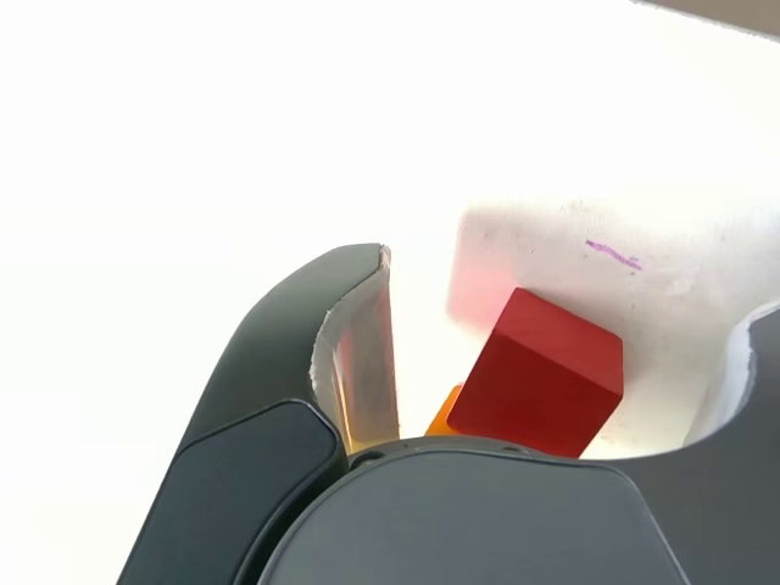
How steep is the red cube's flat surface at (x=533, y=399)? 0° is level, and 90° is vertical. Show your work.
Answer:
Normal (right, down, forward): (-0.39, 0.29, -0.87)
Up: (-0.42, 0.32, -0.85)
Result: 3°.
